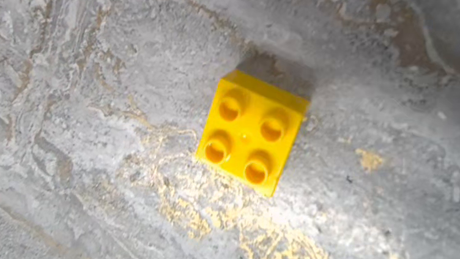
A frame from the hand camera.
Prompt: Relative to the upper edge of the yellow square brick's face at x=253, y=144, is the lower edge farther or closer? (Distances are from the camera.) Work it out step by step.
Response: Normal (right, down, forward): (-0.31, 0.23, -0.92)
Result: Farther.

